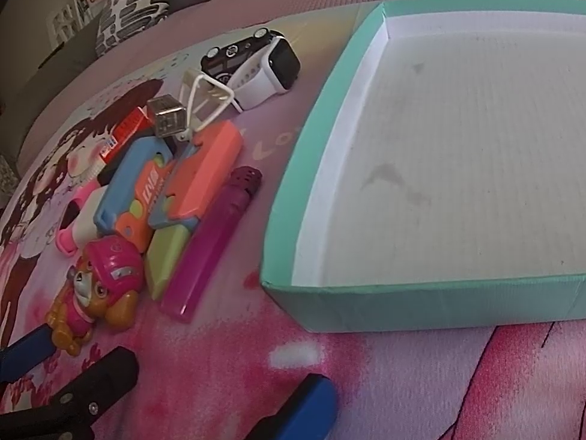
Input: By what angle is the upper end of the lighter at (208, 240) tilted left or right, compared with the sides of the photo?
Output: 29° right
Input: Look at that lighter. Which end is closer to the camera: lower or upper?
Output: the lower end
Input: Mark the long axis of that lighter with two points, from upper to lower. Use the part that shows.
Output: (254, 167) and (171, 317)
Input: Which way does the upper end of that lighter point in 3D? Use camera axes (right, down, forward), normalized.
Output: [0.42, -0.77, 0.49]
